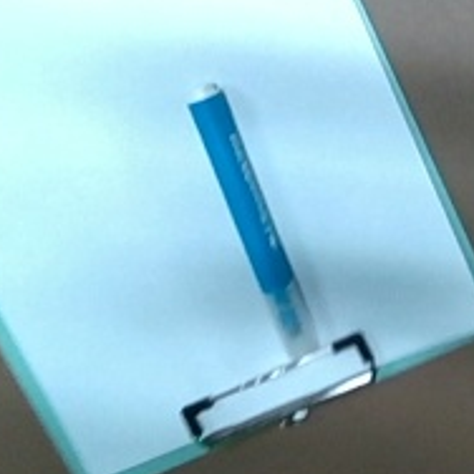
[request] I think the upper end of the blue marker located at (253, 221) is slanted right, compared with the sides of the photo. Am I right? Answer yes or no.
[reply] No.
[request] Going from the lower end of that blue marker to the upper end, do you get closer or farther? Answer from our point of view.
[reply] Closer.
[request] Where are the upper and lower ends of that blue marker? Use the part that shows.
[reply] (201, 89) and (306, 353)
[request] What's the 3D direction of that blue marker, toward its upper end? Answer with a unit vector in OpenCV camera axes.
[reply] x=-0.36, y=-0.88, z=-0.30
